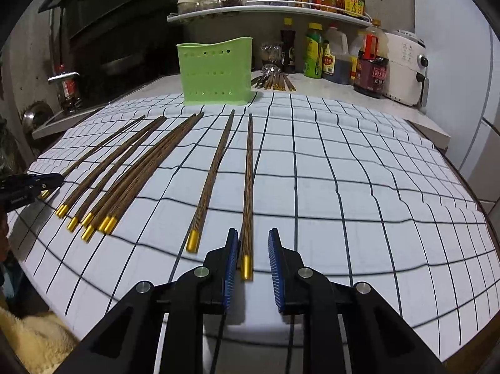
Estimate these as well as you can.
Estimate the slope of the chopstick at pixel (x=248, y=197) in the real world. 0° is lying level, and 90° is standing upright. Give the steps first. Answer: Ends: lower (x=246, y=280); upper (x=250, y=113)
Axis, upper to lower (right, down, forward): [-0.01, 0.67, -0.74]
Up: [-0.01, -0.73, -0.68]
Result: 1 degree
